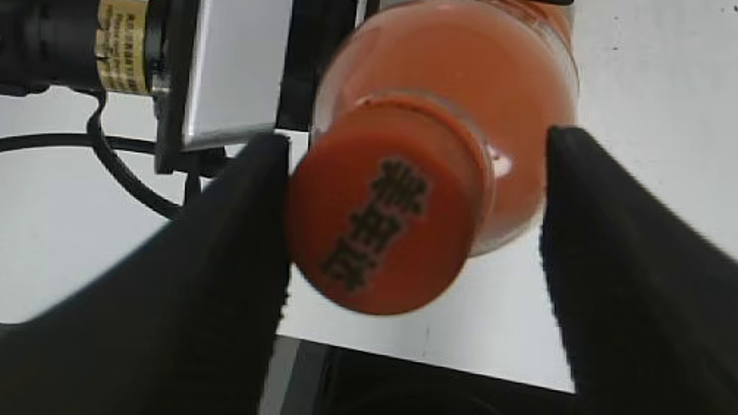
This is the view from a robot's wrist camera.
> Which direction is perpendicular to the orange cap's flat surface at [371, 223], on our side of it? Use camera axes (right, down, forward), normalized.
x=-0.18, y=0.21, z=-0.96
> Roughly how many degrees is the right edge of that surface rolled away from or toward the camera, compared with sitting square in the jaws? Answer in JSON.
{"direction": "toward", "degrees": 8}
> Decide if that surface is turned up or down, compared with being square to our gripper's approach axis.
up
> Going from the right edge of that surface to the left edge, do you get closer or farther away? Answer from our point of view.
farther away
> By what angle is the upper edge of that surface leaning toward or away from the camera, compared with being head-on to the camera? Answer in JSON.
{"direction": "toward", "degrees": 14}
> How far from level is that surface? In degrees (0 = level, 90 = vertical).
8°
